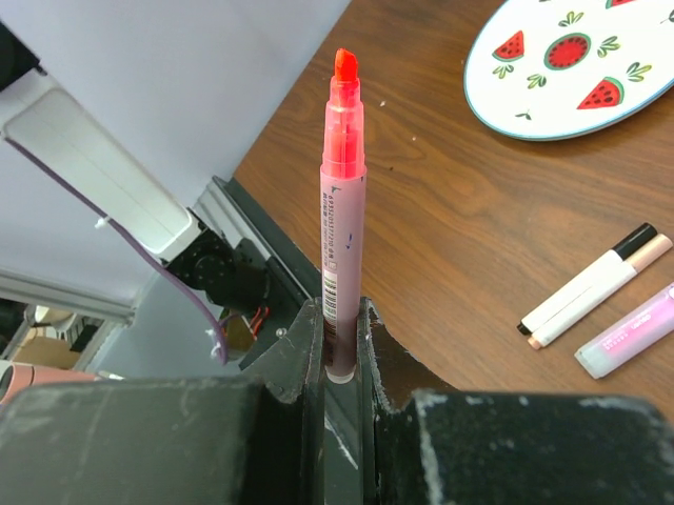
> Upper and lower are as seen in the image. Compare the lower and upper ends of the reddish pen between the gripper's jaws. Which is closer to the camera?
Upper
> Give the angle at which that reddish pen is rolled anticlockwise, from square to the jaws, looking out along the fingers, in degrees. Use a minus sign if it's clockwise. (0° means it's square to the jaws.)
-1
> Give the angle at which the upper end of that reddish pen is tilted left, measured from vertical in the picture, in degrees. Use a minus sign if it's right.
-1
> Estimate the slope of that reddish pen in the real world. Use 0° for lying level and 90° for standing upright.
43 degrees
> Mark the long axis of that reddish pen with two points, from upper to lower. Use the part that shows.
<344, 48> and <339, 382>
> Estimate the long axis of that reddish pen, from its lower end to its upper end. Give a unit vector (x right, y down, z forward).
[0.01, -0.82, -0.57]
